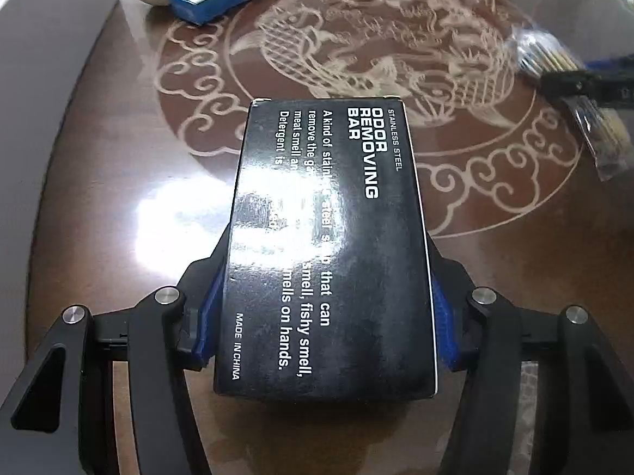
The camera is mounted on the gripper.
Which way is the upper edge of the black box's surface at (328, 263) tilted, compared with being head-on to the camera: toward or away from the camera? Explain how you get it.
Normal (right, down, forward): [-0.01, -0.35, -0.94]
Result: away from the camera
